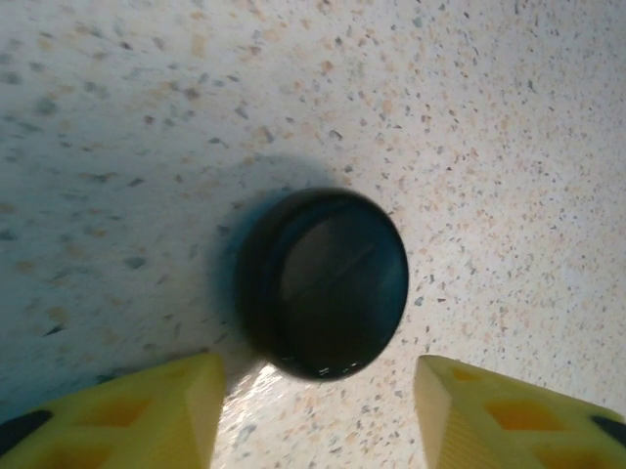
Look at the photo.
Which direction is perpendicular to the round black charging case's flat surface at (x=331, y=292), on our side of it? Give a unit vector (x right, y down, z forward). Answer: [0.51, 0.06, -0.86]
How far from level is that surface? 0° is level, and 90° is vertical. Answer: 2°
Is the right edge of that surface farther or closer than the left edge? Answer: farther
